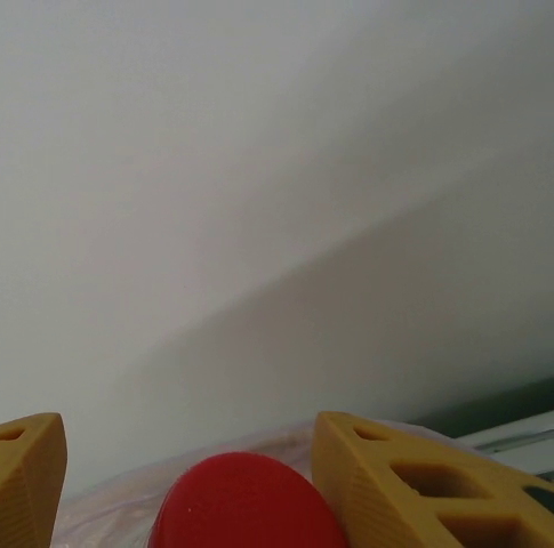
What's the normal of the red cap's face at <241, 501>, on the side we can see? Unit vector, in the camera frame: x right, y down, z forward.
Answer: [0.20, -0.83, -0.52]
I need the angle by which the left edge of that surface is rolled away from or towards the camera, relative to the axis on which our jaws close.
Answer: 6 deg towards.
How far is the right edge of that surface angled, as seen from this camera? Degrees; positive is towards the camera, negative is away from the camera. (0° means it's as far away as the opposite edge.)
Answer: -11
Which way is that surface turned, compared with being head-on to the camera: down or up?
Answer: Up.
